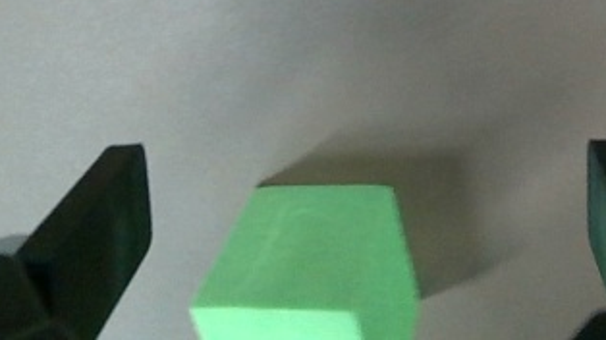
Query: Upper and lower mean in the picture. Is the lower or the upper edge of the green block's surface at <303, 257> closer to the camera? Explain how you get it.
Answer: Normal (right, down, forward): [-0.25, -0.76, -0.59]
Result: The lower edge
